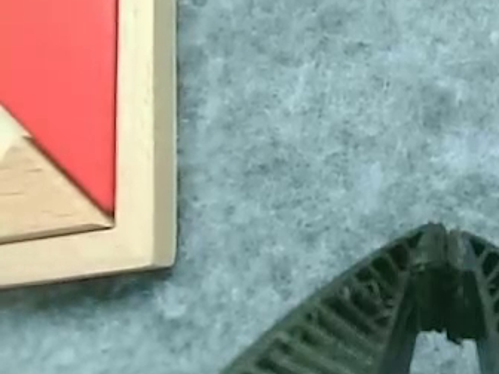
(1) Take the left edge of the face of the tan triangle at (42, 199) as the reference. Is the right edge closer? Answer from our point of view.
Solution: Yes.
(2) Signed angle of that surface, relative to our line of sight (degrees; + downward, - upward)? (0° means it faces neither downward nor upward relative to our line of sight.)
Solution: -6
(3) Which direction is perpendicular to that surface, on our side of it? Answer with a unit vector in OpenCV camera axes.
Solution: [-0.50, -0.08, -0.87]
